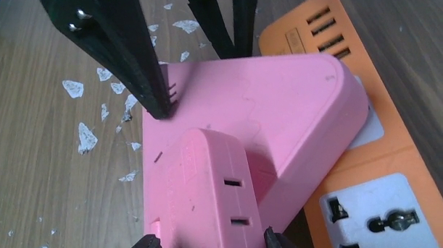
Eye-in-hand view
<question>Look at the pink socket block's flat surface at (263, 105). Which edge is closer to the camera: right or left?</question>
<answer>Right</answer>
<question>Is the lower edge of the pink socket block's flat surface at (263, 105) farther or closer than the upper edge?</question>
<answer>Closer</answer>
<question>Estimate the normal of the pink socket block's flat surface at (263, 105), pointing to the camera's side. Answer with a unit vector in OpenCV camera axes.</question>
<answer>(-0.64, -0.35, -0.69)</answer>
